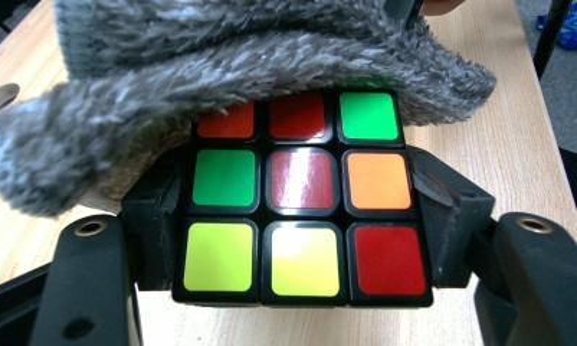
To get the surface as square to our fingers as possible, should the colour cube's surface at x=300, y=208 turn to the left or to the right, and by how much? turn it 2° right
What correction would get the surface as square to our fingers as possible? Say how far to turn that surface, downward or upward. turn it 42° down
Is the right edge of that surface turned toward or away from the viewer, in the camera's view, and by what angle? 3° away
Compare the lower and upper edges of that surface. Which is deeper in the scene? upper
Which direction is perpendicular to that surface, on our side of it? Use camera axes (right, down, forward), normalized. [0.02, -0.41, -0.91]
